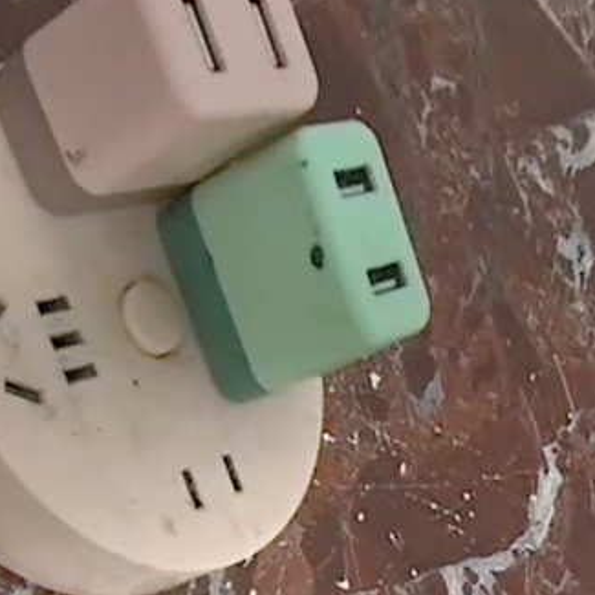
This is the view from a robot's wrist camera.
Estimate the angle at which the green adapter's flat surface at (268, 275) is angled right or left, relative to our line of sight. 39 degrees left
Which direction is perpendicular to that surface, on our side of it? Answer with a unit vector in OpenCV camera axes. x=-0.60, y=0.22, z=-0.76
